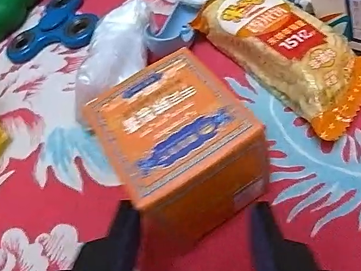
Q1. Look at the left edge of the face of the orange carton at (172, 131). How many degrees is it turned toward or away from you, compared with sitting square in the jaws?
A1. away by 12 degrees

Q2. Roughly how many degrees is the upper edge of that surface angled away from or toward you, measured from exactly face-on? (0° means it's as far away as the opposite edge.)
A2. away by 33 degrees

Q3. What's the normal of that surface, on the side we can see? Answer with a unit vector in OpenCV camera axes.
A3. [-0.24, -0.52, -0.82]

